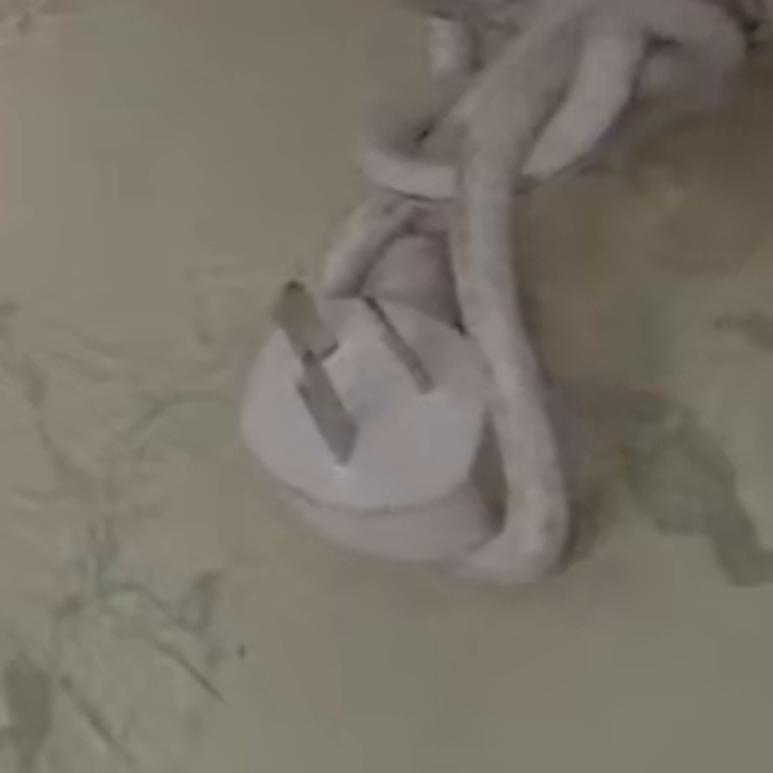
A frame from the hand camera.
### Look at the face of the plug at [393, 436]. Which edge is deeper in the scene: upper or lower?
the upper edge

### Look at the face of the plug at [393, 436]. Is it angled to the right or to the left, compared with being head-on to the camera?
to the left

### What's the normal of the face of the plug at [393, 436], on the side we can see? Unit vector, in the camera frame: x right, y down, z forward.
x=-0.24, y=-0.46, z=-0.86

